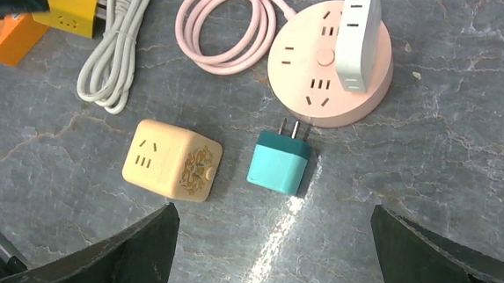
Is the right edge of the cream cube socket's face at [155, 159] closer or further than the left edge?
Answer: closer
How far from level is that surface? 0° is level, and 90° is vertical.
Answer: 1°
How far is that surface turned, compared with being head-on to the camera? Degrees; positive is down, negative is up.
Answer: -14
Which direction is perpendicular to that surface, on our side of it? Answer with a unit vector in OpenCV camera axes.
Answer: (-0.42, -0.24, -0.88)
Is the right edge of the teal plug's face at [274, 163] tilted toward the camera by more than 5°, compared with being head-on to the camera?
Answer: yes
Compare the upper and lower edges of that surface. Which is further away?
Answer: the upper edge
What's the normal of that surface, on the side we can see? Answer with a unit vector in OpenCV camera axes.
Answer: (-0.40, -0.21, -0.89)
